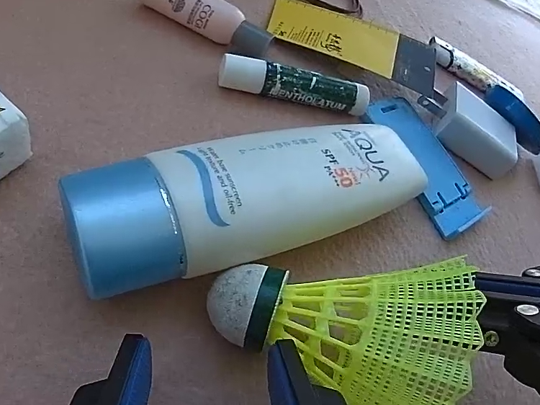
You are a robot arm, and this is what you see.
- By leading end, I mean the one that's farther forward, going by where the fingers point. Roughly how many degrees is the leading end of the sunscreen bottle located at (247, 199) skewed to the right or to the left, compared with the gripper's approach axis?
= 65° to the right
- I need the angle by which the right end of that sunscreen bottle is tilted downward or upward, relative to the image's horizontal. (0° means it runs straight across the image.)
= 14° upward
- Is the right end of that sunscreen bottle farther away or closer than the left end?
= farther away
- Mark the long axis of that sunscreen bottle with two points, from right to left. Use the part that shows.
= (423, 157) and (70, 243)
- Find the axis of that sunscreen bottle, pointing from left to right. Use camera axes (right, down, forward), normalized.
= (0.84, -0.21, 0.51)
